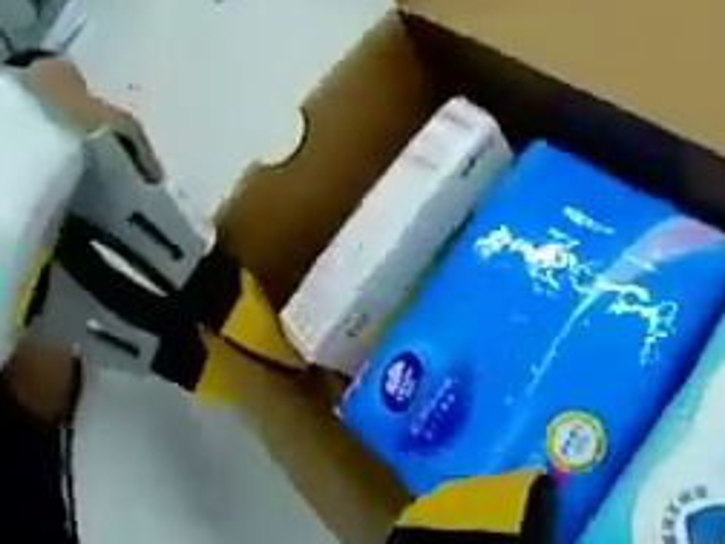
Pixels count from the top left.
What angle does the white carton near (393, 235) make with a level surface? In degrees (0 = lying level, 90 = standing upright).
0°
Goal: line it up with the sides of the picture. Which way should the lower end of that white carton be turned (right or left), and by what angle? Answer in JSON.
{"turn": "right", "degrees": 37}
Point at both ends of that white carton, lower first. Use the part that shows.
(305, 360) and (490, 116)
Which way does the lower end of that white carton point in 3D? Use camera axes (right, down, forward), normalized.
(-0.61, 0.79, 0.04)
